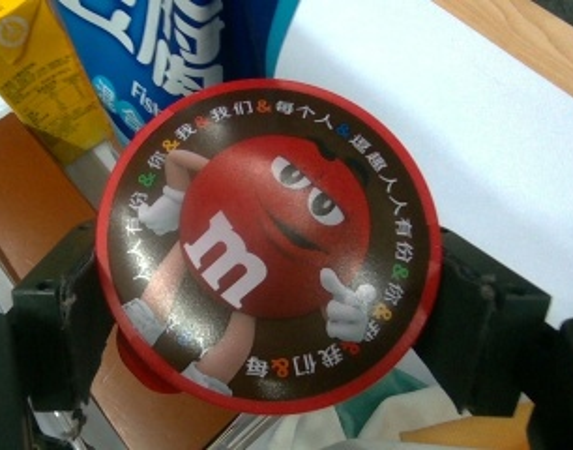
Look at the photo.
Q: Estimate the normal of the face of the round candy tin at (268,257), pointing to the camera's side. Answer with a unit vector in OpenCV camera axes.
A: x=0.15, y=-0.23, z=-0.96
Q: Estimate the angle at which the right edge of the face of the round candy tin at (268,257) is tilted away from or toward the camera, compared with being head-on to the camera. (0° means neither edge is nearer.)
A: 6 degrees away
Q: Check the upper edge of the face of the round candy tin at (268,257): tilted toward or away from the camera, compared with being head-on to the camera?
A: away
